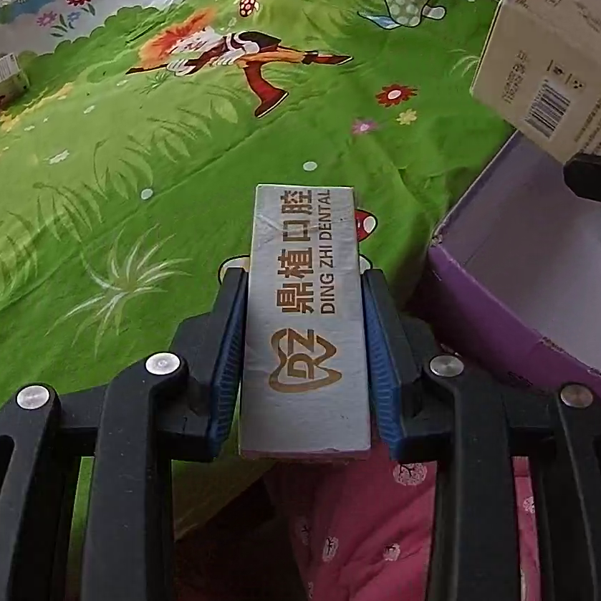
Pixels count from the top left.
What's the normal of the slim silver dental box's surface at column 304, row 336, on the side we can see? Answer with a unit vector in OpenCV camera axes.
[0.00, -0.43, -0.90]
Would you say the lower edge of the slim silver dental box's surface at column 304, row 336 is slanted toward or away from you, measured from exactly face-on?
toward me
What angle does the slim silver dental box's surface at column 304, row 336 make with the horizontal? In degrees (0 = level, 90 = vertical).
9°
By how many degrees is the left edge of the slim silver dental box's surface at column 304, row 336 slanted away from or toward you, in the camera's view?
0°
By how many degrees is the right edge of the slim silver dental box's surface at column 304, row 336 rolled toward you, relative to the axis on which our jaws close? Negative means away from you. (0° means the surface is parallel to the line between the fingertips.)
1
